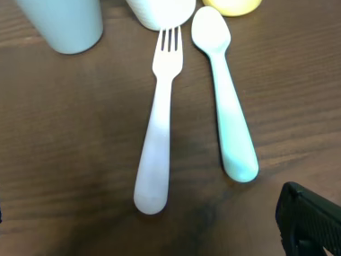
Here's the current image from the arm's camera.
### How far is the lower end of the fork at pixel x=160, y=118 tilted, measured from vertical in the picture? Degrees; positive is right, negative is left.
-7

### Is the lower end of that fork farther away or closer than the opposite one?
Closer.

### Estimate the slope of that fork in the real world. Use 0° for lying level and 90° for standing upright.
3 degrees.

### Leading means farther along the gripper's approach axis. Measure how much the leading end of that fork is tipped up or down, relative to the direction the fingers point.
Up by 28 degrees.

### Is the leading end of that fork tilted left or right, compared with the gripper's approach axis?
Right.

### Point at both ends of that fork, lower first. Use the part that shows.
x=148, y=214 and x=171, y=25

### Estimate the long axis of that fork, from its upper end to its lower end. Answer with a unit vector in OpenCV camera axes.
(-0.09, 0.86, -0.51)

